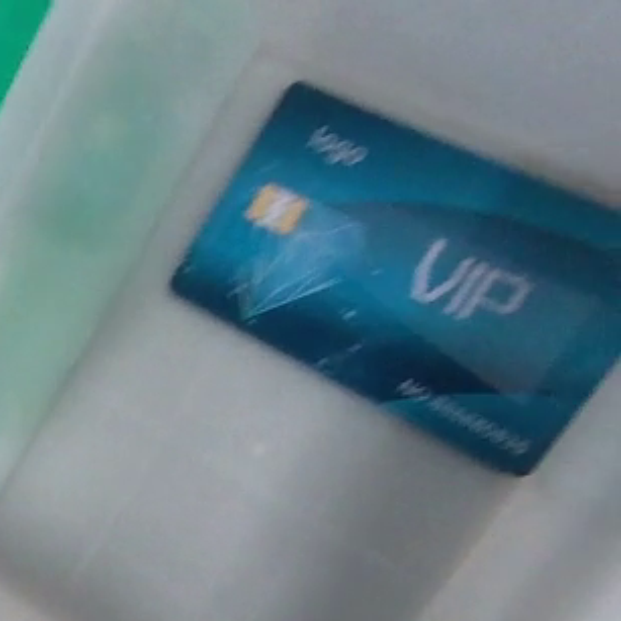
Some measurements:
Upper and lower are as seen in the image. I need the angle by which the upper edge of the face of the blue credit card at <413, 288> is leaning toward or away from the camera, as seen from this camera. 10° away from the camera
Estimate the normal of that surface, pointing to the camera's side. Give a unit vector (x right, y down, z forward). [-0.02, -0.15, -0.99]
